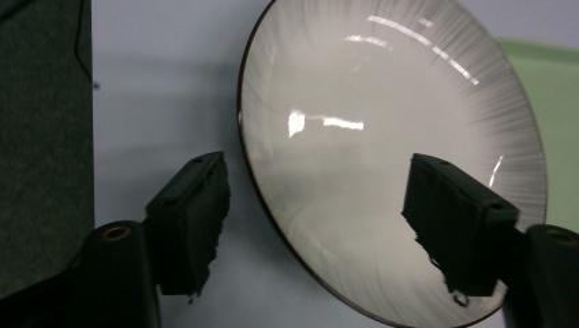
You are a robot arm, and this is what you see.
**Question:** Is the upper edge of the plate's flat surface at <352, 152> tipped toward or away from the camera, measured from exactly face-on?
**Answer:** Away.

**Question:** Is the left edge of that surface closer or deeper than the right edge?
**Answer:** Closer.

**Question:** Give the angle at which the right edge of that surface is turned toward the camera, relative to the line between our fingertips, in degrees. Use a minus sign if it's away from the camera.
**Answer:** -20

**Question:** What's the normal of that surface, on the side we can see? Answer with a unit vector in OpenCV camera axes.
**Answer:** (0.34, -0.22, -0.91)

